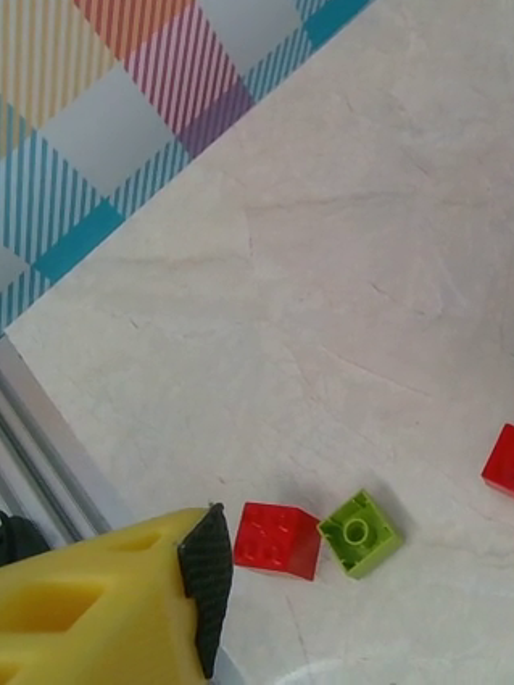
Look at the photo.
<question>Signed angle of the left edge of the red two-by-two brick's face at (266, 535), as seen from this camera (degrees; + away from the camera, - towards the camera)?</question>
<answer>22</answer>
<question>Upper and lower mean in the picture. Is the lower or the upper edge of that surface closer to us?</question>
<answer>Lower.</answer>
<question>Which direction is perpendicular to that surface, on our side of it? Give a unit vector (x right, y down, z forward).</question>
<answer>[-0.38, -0.44, -0.82]</answer>
